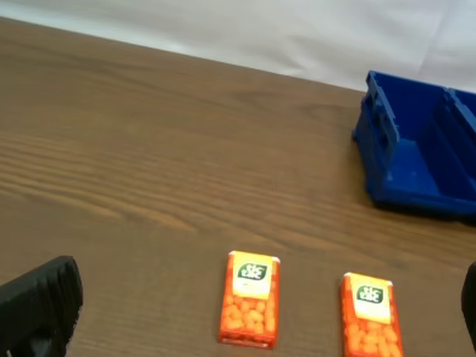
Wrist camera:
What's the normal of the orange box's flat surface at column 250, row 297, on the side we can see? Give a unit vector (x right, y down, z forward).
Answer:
[0.11, -0.72, -0.69]
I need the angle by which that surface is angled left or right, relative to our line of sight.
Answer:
Right by 9°
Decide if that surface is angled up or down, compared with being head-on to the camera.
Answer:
Up
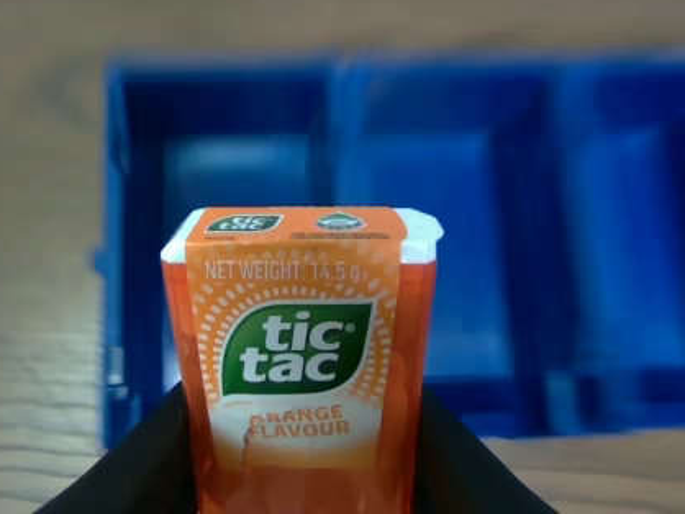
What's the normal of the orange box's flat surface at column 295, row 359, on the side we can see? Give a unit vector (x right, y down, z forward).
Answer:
[0.08, 0.32, -0.94]
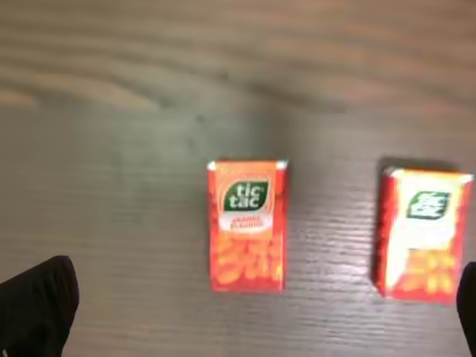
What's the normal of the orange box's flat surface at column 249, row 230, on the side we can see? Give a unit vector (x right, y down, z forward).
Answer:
[-0.06, 0.20, -0.98]
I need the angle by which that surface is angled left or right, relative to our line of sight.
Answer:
Left by 2°
